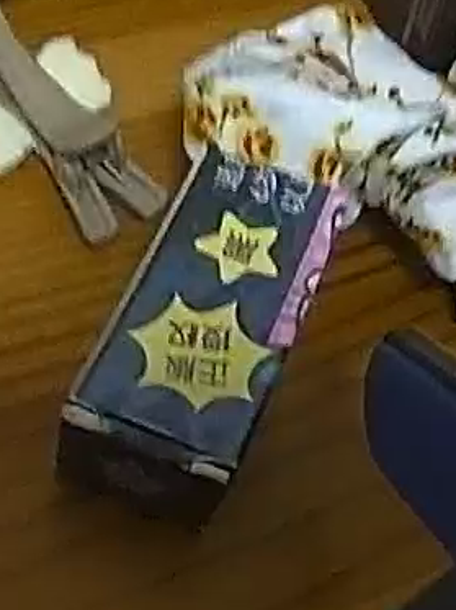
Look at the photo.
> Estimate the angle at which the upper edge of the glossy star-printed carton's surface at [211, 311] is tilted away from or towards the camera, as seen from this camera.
33° away
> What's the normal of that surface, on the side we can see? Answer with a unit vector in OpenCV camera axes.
[0.16, -0.54, -0.82]
